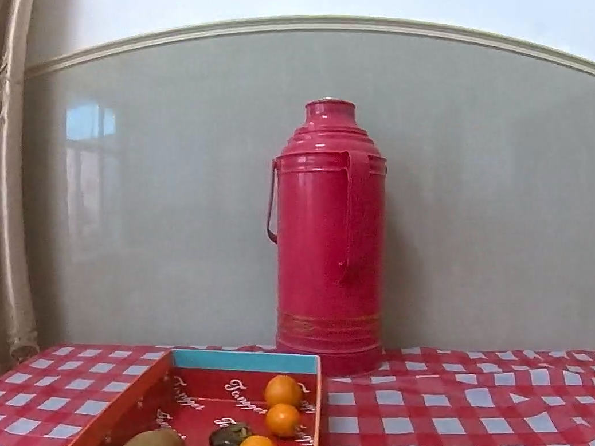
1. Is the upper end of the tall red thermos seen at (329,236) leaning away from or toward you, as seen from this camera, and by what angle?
toward by 3 deg
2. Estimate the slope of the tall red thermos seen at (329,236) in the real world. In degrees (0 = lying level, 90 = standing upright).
88 deg
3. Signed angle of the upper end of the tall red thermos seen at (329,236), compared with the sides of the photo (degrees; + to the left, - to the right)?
1
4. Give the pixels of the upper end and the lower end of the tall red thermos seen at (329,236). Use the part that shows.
(325,98) and (329,375)
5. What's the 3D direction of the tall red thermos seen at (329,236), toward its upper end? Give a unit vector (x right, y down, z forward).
[-0.02, -1.00, -0.01]
